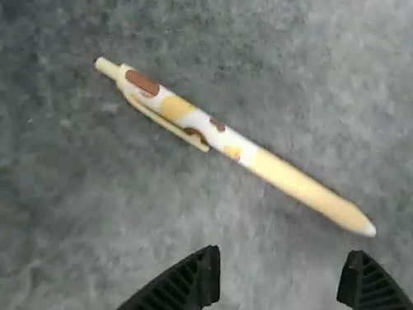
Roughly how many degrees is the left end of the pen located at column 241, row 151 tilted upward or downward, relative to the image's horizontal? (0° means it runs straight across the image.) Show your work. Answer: Ends: left column 93, row 64; right column 377, row 232
Result: up by 31 deg
